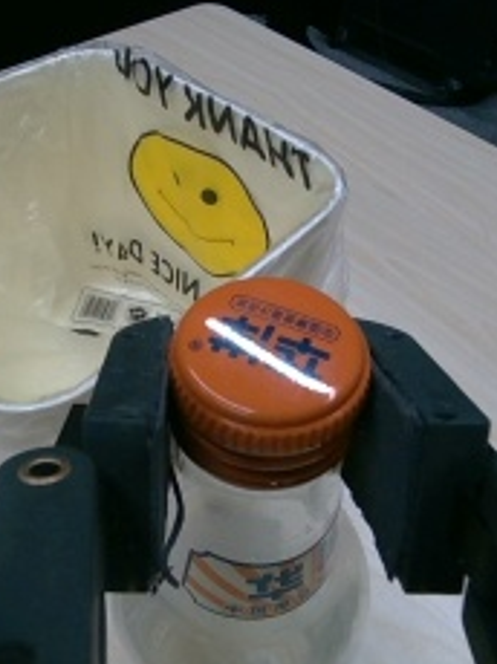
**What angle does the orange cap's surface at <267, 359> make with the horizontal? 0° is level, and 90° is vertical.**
6 degrees

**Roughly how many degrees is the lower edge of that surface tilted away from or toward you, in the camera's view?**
Toward me by 43 degrees

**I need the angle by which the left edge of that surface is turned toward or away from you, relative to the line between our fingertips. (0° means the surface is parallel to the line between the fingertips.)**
Toward me by 1 degree

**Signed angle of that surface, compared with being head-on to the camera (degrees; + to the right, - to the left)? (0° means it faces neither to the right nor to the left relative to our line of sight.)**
7

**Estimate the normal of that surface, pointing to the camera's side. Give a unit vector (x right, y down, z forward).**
x=0.07, y=-0.72, z=-0.69

